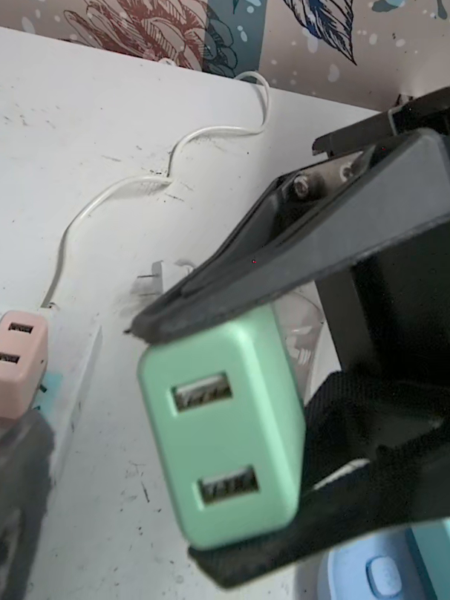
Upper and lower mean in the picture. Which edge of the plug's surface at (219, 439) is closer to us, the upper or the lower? Upper.
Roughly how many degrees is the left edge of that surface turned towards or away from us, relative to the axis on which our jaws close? 8° away.
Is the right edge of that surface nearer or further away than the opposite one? Nearer.
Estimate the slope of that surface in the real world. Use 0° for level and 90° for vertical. 56°.
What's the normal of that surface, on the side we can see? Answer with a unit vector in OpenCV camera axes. [-0.18, 0.25, -0.95]
